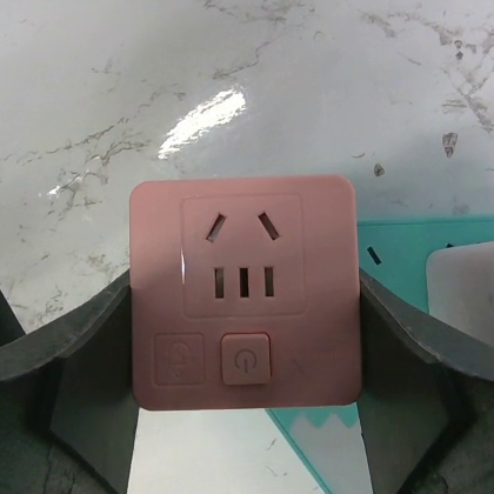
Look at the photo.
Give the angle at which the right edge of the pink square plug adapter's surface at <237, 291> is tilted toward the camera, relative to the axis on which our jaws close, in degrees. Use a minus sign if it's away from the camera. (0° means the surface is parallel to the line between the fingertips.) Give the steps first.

Normal (right, down, forward): [-0.01, 0.04, -1.00]
Line between the fingertips: [1.00, -0.01, -0.01]
Result: 0

